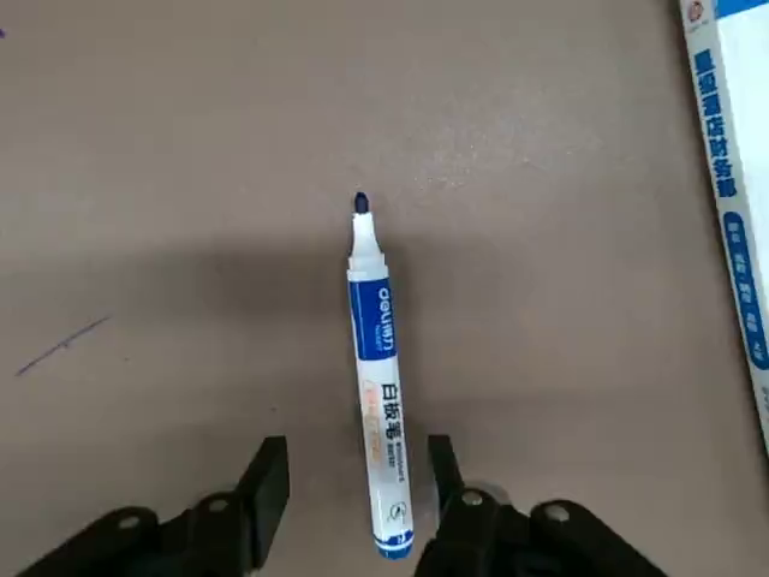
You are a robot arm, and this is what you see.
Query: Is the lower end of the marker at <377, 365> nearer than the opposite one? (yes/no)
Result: no
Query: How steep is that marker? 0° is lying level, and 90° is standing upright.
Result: 0°
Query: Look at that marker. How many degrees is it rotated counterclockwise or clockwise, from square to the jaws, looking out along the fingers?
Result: 5° counterclockwise
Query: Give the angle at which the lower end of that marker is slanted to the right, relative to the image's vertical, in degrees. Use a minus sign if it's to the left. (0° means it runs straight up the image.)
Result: 6
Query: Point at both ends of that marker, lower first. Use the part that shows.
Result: <396, 559> and <361, 192>
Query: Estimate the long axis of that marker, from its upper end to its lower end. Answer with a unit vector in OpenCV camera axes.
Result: (0.09, 0.99, 0.14)
